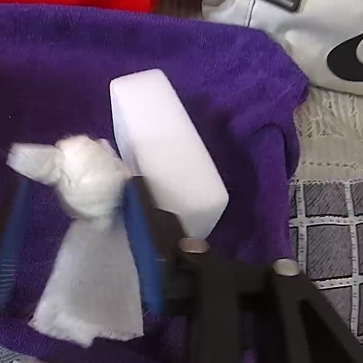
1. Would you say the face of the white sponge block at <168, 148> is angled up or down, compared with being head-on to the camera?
up
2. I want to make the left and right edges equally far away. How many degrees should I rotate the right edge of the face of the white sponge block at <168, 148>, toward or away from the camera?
turn it 4 degrees away from the camera
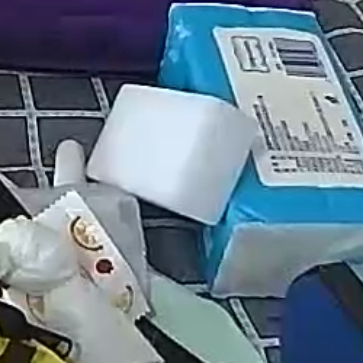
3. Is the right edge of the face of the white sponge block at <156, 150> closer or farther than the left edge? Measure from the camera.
closer
